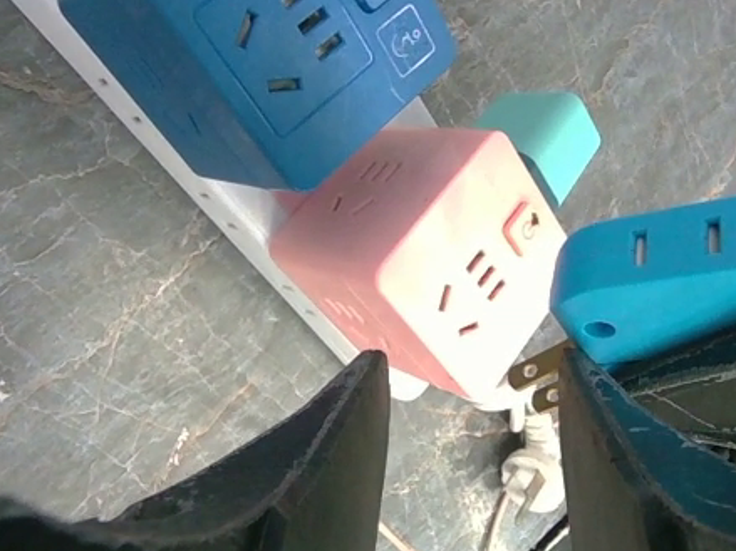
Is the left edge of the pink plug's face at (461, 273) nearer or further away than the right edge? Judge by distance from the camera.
nearer
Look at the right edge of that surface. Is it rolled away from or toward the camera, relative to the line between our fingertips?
away
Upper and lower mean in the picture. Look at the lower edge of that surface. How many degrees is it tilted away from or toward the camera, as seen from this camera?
away by 11°
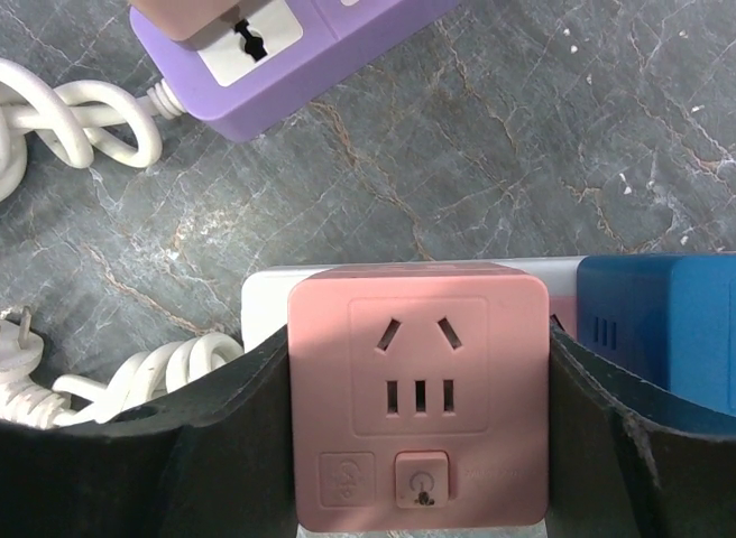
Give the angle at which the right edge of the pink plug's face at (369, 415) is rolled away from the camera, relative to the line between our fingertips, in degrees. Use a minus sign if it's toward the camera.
2
